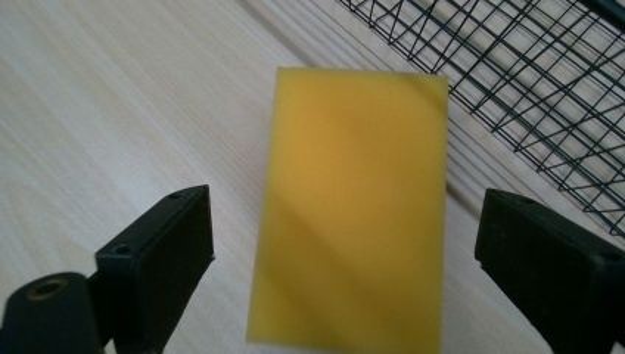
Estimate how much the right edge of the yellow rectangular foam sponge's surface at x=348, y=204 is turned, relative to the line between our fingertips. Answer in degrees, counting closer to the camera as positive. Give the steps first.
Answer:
Normal (right, down, forward): x=-0.09, y=-0.18, z=-0.98
Line between the fingertips: x=1.00, y=0.01, z=0.01
Result: 5
